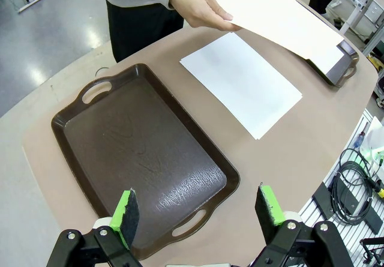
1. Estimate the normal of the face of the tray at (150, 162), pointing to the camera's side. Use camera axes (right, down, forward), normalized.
(0.07, -0.36, -0.93)
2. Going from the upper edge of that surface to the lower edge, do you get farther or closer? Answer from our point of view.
closer
